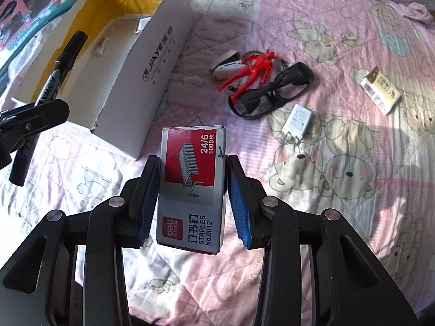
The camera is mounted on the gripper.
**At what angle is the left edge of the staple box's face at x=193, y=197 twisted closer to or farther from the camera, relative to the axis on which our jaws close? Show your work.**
Normal (right, down, forward): x=-0.22, y=0.00, z=-0.98
Line between the fingertips: x=0.99, y=-0.01, z=0.13
Result: 20° farther

